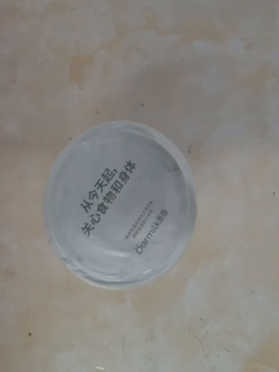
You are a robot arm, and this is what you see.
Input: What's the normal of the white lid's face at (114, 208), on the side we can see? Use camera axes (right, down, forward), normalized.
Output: x=0.04, y=-0.04, z=-1.00
